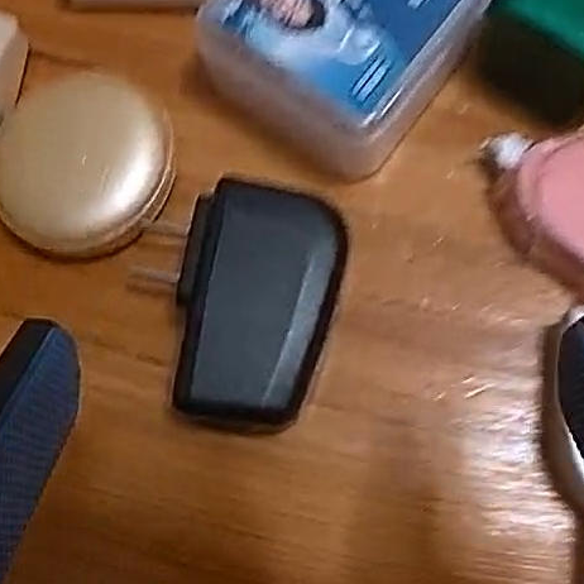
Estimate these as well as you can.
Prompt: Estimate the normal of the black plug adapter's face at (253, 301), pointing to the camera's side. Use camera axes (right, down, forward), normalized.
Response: [-0.04, -0.22, -0.97]

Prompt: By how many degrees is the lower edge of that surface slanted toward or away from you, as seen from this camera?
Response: 12 degrees toward

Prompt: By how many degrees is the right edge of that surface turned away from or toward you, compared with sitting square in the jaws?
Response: 0 degrees

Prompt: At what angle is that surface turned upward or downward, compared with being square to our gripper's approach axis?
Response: 40 degrees up

